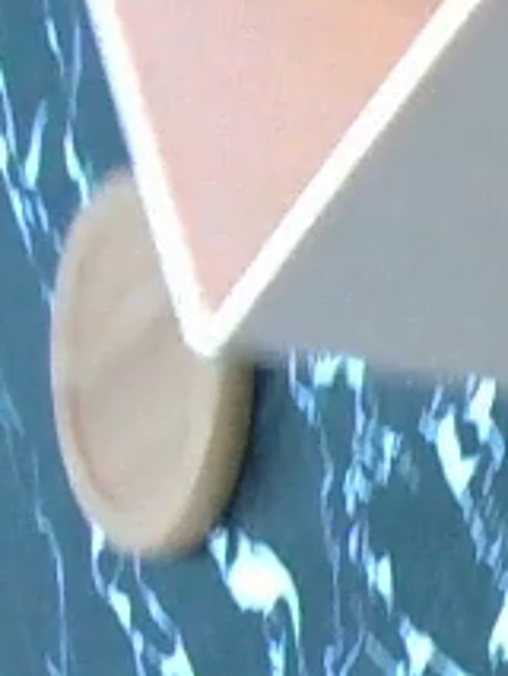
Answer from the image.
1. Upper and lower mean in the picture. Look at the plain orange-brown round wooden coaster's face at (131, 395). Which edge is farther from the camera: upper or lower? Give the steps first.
Normal (right, down, forward): x=-0.92, y=-0.12, z=-0.39
Result: Upper.
